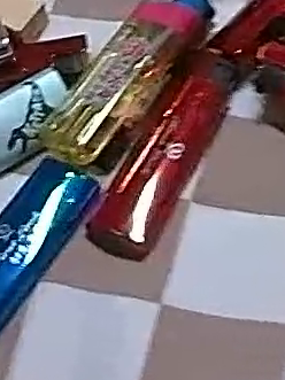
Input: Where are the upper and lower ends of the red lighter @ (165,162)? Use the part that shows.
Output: (221,70) and (107,253)
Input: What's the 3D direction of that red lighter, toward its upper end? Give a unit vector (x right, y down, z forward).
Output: x=0.49, y=-0.79, z=0.37
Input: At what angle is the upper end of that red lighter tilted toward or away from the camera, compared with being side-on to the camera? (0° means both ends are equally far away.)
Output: Away from the camera by 25 degrees
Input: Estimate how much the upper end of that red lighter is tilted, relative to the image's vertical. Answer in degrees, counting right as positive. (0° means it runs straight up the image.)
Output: 32
